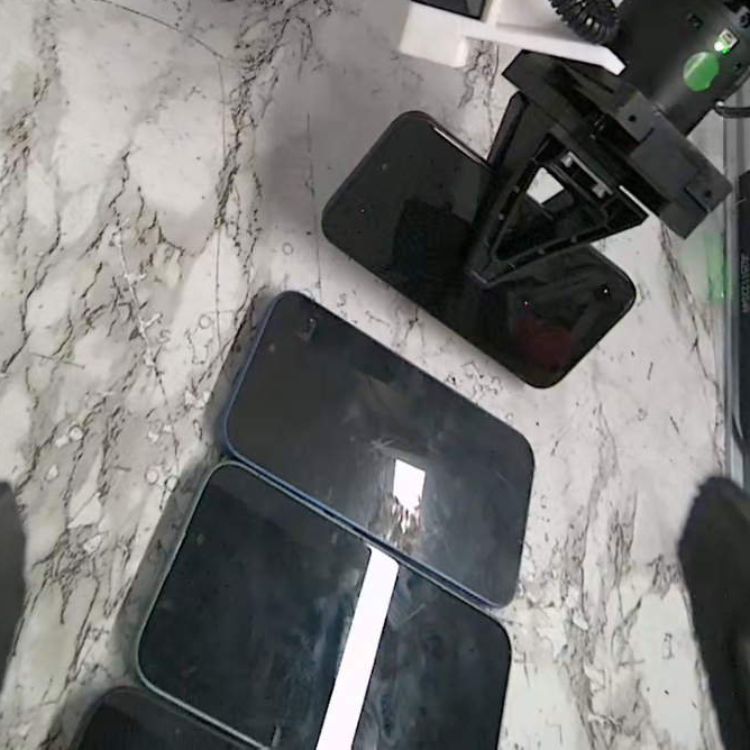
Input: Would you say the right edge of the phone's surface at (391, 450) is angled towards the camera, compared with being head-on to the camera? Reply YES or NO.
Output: NO
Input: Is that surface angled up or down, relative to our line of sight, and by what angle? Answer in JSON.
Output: {"direction": "up", "degrees": 11}
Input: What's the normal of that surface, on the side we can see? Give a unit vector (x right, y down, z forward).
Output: x=0.49, y=-0.23, z=-0.84
